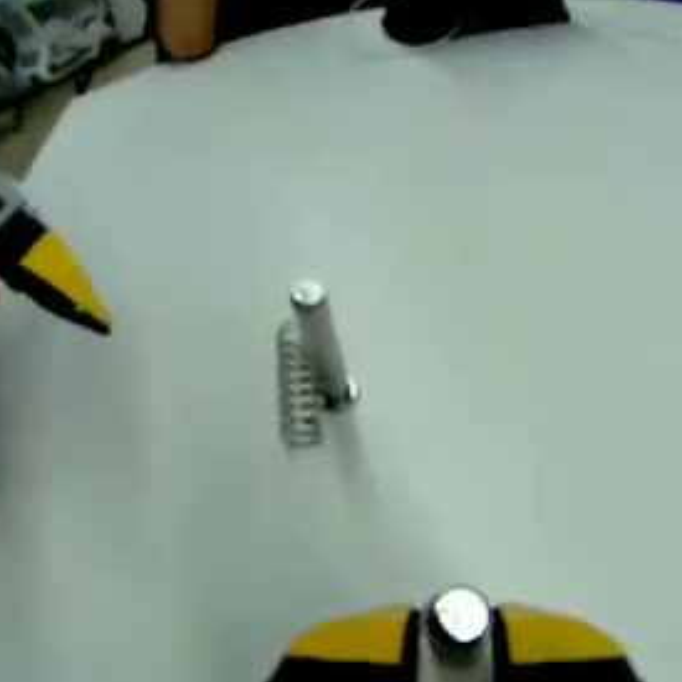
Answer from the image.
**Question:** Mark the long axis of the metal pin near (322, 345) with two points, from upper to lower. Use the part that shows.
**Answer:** (303, 280) and (342, 408)

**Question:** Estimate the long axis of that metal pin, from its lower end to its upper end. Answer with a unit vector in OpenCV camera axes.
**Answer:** [-0.17, -0.63, -0.76]

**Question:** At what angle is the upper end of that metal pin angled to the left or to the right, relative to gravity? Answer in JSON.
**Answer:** {"direction": "none", "degrees": 0}

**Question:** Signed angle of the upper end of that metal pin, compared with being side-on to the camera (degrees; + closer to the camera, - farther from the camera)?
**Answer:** 50

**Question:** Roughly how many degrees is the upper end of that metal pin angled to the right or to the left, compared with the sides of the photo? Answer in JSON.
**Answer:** {"direction": "left", "degrees": 17}

